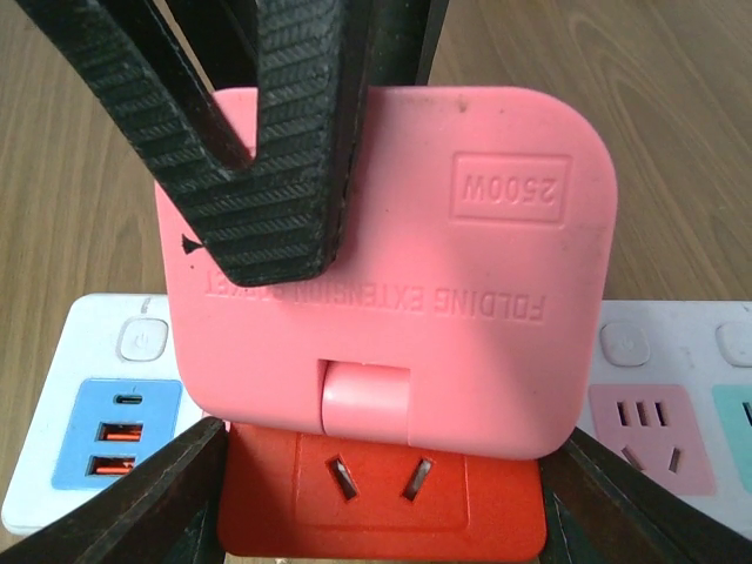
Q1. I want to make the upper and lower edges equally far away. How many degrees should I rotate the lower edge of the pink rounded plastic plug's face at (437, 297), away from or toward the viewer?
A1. turn it toward the viewer by 18°

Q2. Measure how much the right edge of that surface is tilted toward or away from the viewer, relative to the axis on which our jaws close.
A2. toward the viewer by 9°

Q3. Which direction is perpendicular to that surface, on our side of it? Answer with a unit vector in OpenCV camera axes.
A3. x=-0.17, y=0.28, z=-0.95

